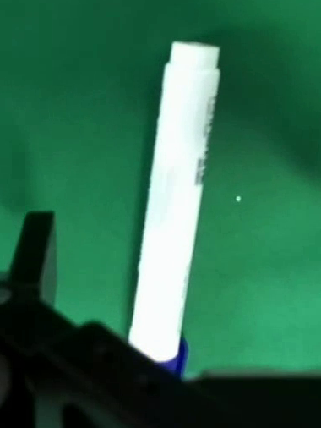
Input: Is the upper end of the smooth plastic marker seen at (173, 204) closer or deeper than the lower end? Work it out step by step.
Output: Ends: upper (196, 43); lower (149, 370)
Axis, lower to upper (right, down, forward): (0.13, -0.92, -0.36)
Result: Closer.
